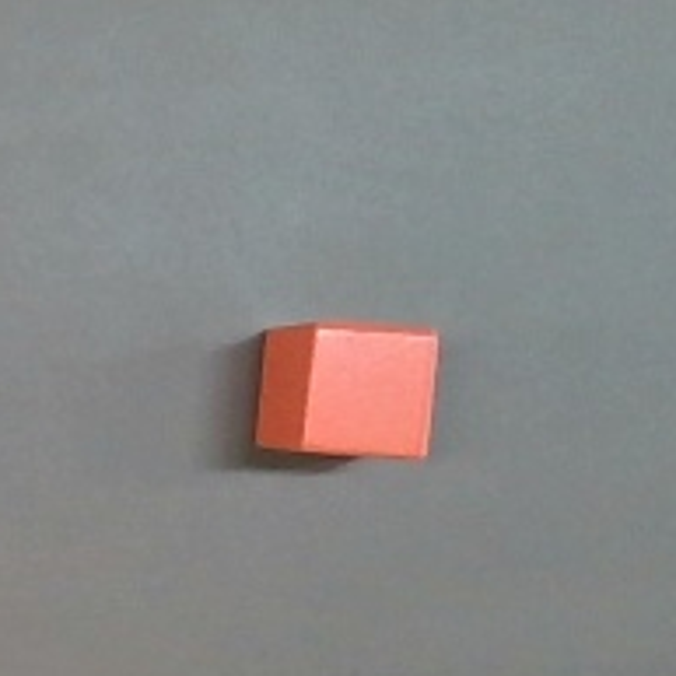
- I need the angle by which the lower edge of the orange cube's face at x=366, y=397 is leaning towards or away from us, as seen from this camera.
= 2 deg towards us
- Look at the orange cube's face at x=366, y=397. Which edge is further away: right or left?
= The right edge
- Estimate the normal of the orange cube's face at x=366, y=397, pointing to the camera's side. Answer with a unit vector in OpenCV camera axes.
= [0.38, -0.08, -0.92]
